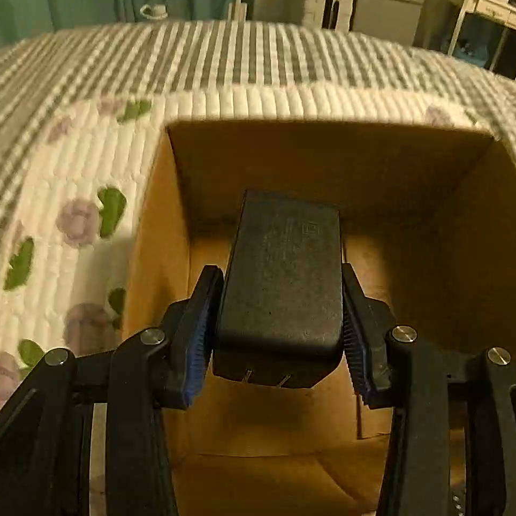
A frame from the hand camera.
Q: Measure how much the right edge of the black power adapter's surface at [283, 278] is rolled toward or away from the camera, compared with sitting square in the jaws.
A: Away by 8°
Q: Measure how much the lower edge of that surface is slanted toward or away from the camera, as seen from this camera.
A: Toward by 31°
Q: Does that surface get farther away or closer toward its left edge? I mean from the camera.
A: Closer
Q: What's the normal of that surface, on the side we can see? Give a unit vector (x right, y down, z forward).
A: x=0.10, y=-0.55, z=-0.83
